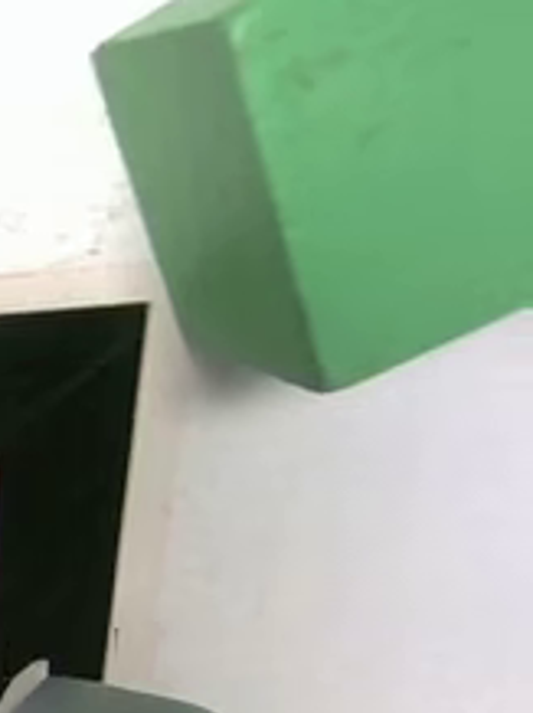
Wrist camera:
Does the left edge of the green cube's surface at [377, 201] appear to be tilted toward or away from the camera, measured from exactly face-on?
toward the camera
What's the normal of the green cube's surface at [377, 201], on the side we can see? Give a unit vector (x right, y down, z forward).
x=0.33, y=0.19, z=-0.92
